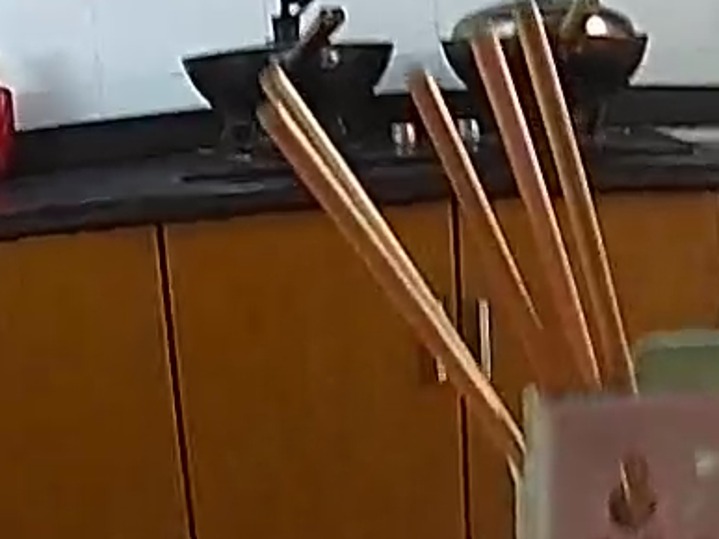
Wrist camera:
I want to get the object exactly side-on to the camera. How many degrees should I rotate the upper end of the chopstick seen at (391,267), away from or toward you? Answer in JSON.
{"turn": "away", "degrees": 26}
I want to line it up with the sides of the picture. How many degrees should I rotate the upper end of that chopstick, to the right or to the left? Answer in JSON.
{"turn": "right", "degrees": 35}
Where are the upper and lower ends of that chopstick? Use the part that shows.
(254,77) and (524,461)
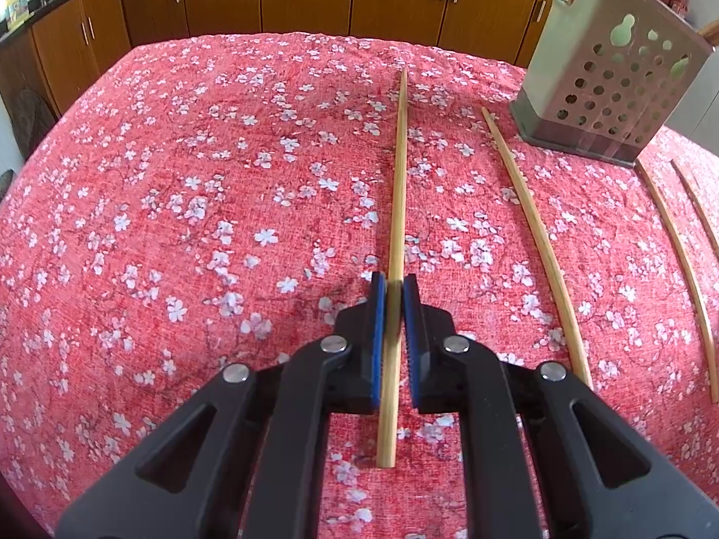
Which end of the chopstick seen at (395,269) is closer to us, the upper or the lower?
the lower end
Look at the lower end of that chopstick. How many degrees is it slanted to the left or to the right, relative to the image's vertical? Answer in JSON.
{"direction": "left", "degrees": 3}
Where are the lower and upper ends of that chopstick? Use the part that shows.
(385,468) and (404,67)
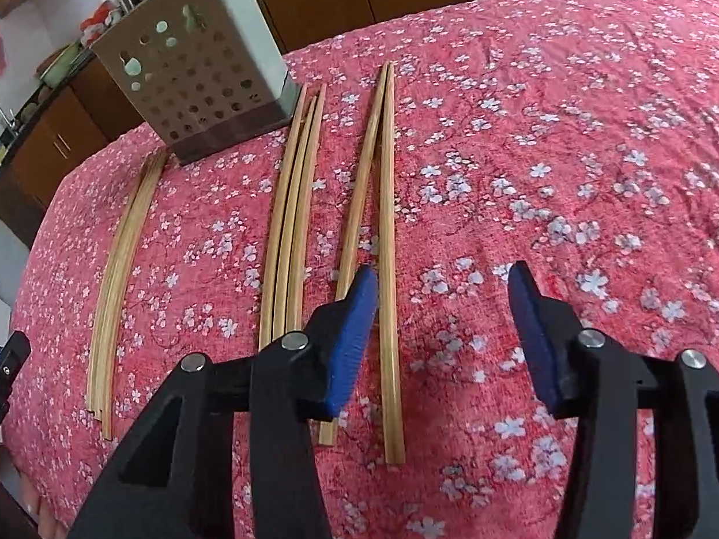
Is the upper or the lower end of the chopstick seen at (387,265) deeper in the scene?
the upper end
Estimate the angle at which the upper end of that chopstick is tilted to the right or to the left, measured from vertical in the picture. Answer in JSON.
{"direction": "left", "degrees": 1}
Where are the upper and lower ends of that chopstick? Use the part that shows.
(390,63) and (397,463)
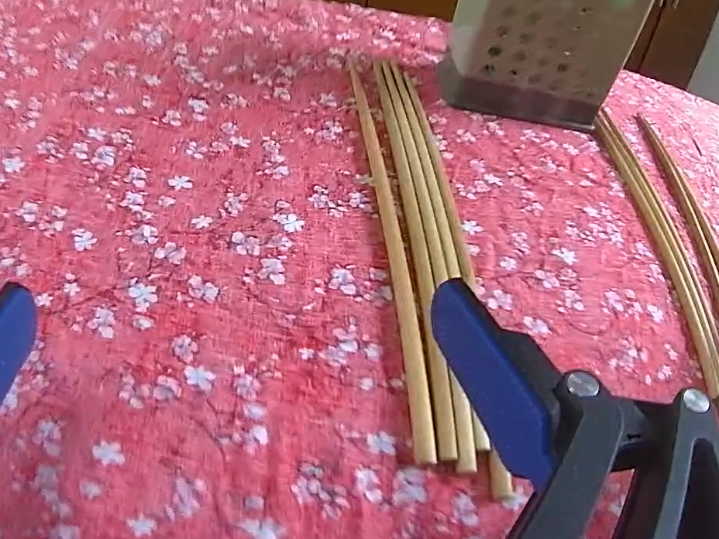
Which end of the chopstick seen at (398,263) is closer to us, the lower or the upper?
the lower end
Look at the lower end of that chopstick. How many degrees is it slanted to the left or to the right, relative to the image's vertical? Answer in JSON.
{"direction": "right", "degrees": 11}
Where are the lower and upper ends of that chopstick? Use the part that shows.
(426,465) and (351,63)
